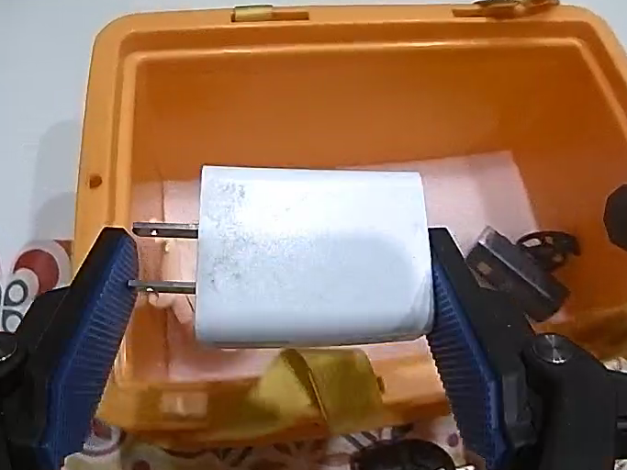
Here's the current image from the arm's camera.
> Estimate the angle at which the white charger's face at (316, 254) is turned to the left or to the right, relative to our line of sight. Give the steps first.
Normal (right, down, forward): [0.14, -0.15, -0.98]
Result: 8° right.
